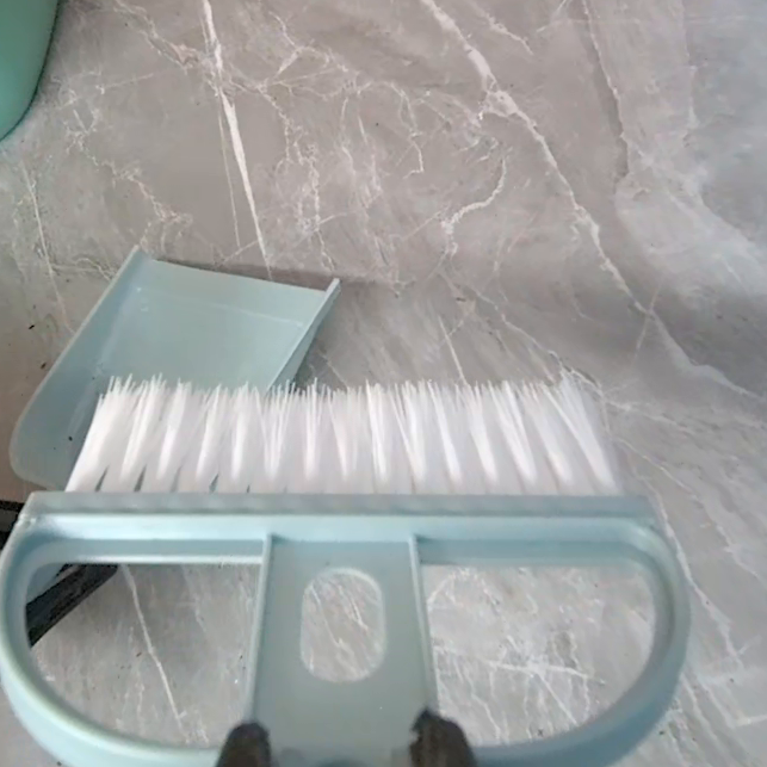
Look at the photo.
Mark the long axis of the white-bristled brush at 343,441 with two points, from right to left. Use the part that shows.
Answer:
617,438 and 68,445
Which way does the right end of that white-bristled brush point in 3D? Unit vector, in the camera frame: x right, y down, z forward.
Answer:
(1.00, -0.01, 0.08)
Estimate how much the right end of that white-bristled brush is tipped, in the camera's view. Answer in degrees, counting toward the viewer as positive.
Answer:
-2
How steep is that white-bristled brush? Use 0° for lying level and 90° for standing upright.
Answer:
20 degrees.
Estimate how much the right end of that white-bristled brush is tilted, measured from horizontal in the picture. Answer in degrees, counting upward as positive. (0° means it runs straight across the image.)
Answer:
1
